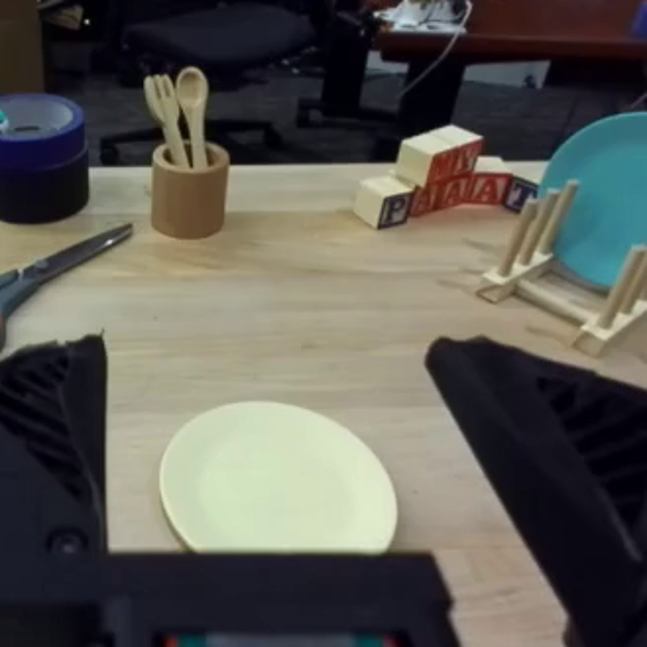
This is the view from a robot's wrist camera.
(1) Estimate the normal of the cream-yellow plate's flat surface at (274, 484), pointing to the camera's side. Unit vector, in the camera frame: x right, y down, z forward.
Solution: x=0.13, y=-0.78, z=-0.61
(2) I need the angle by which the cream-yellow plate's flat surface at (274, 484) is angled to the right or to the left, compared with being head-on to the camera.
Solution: right by 8°
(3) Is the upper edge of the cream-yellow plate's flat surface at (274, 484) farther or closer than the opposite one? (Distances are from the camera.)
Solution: farther
